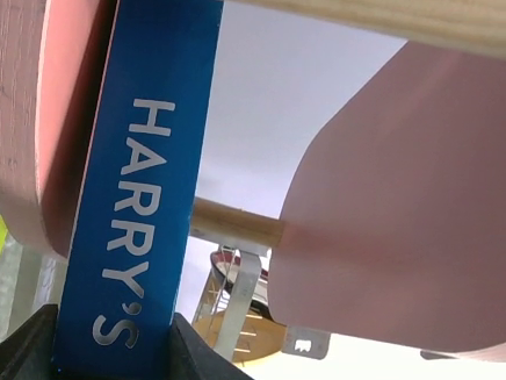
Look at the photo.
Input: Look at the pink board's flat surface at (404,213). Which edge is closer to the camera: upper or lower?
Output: The lower edge.
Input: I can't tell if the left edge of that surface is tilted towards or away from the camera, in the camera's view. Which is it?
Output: Away from the camera.
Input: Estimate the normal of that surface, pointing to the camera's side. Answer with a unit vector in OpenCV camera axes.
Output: (-0.96, -0.25, -0.16)
